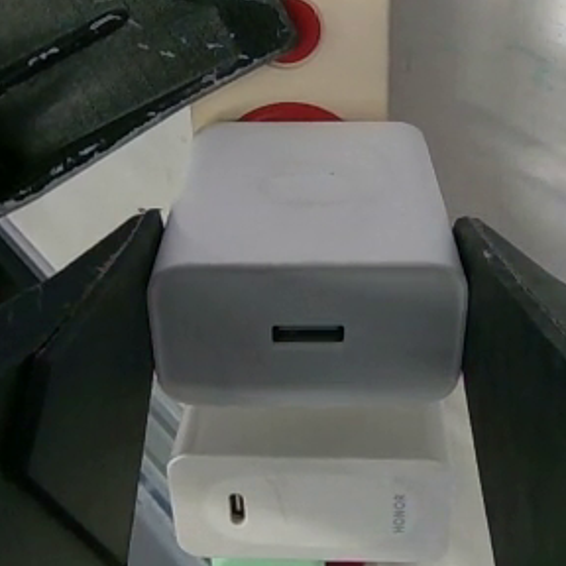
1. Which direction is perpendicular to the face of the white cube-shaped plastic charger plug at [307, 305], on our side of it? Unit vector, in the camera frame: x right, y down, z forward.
[-0.05, 0.47, -0.88]
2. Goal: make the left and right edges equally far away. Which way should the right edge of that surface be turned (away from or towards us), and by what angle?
Turn it 1° away from us
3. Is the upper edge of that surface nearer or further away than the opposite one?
Nearer
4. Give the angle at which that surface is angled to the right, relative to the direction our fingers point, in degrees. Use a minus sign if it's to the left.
0
